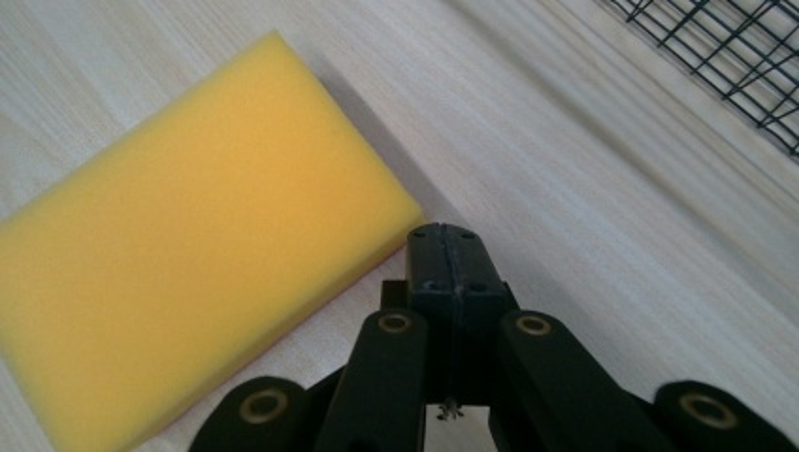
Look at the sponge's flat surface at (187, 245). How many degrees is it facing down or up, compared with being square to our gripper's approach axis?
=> Up by 28 degrees
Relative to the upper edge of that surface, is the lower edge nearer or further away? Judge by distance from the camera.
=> Nearer
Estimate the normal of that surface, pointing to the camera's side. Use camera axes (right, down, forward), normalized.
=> [-0.06, -0.17, -0.98]
